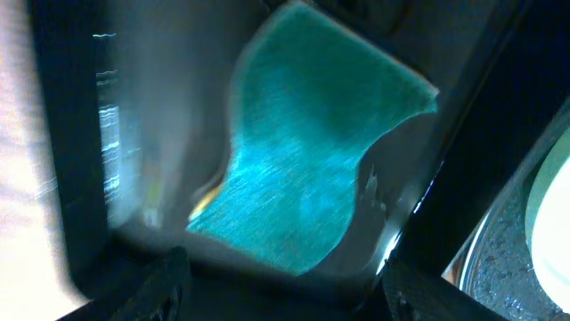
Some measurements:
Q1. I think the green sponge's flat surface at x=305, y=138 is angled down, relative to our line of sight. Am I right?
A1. yes

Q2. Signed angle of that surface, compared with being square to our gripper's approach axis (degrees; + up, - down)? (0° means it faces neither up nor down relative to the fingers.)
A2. 0

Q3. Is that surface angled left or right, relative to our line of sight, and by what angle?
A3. 2 degrees left

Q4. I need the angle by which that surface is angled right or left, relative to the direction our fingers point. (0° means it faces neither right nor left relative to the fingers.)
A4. 5 degrees left

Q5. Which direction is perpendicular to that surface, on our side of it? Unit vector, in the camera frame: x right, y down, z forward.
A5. [-0.10, 0.44, -0.89]

